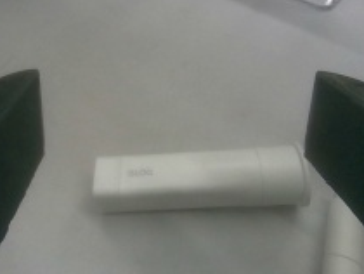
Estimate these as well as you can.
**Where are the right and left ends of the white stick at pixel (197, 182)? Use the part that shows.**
(309, 176) and (92, 187)

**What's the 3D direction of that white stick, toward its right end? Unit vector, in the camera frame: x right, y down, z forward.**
(1.00, -0.07, -0.02)

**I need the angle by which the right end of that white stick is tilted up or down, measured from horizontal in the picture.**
3 degrees up

